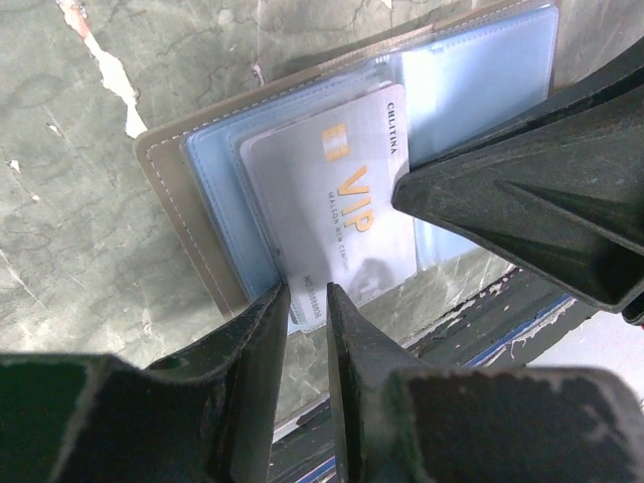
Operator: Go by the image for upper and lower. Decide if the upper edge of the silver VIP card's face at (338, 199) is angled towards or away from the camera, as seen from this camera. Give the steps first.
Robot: Normal (right, down, forward): (0.44, 0.49, -0.75)
Result: towards the camera
